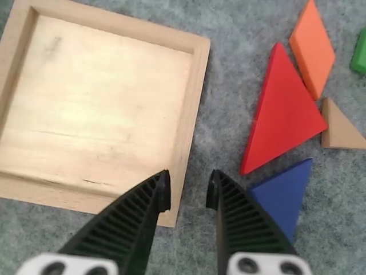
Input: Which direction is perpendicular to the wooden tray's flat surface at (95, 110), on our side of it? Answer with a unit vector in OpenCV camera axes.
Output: [0.14, -0.14, -0.98]
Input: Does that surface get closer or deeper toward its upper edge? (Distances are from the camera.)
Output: deeper
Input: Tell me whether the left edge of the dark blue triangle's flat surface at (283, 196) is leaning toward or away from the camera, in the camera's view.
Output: toward
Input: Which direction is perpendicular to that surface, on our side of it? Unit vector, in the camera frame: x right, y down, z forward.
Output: [0.13, -0.14, -0.98]
